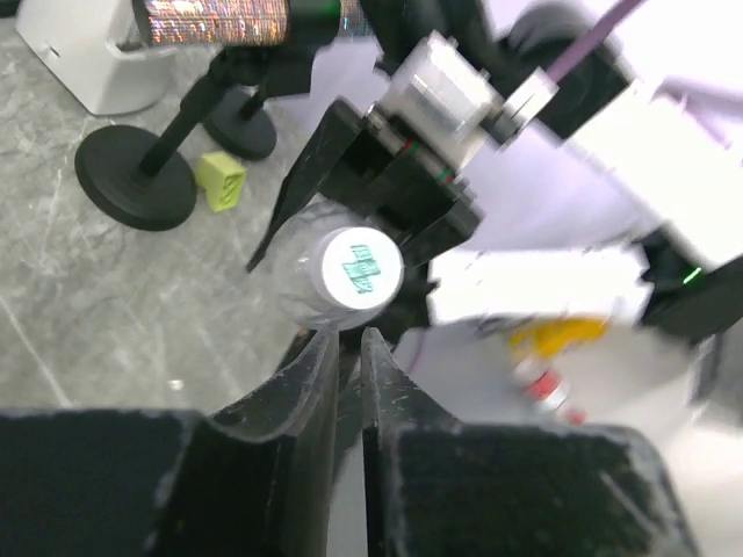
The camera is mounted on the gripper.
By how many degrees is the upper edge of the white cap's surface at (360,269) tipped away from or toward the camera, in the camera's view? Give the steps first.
Normal (right, down, forward): [0.31, 0.00, -0.95]
Result: Away by 1 degree.
